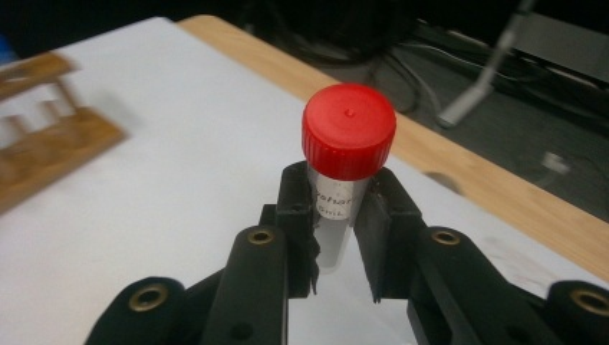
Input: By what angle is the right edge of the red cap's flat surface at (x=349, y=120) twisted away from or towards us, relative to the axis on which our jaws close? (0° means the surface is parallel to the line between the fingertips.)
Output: Towards by 3°
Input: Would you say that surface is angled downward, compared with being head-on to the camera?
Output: No
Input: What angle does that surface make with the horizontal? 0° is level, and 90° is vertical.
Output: 10°
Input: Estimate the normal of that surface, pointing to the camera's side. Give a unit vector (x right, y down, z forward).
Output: [-0.04, -0.53, -0.85]
